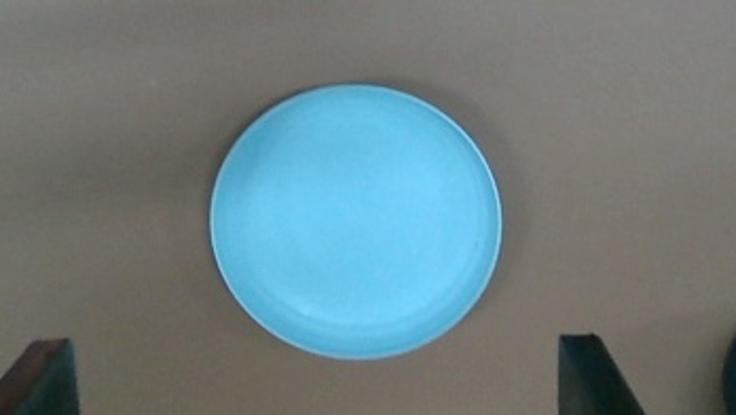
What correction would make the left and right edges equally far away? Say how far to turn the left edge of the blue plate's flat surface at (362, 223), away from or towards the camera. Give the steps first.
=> Normal (right, down, forward): x=-0.02, y=0.35, z=-0.94
Result: turn it towards the camera by 1 degree
